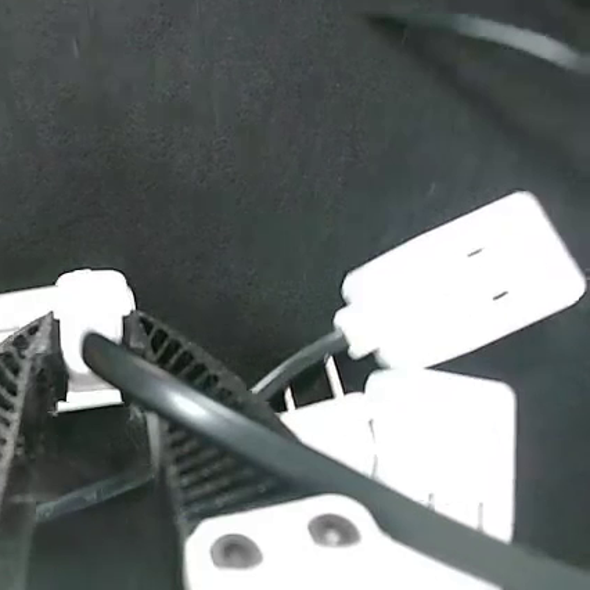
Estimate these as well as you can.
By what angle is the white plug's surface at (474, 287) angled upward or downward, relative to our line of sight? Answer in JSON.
{"direction": "up", "degrees": 9}
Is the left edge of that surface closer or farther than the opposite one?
closer
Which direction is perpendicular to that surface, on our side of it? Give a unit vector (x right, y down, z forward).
(0.14, -0.12, -0.98)
